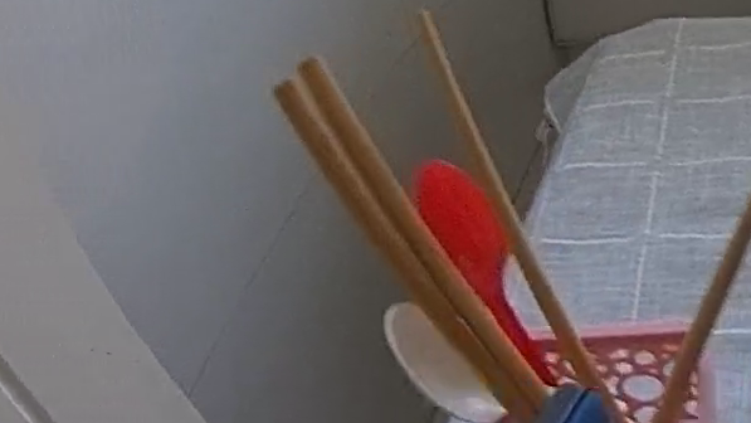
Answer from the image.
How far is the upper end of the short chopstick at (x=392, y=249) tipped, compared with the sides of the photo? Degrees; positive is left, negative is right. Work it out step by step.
Ends: upper (x=283, y=81); lower (x=517, y=408)
Result: 36
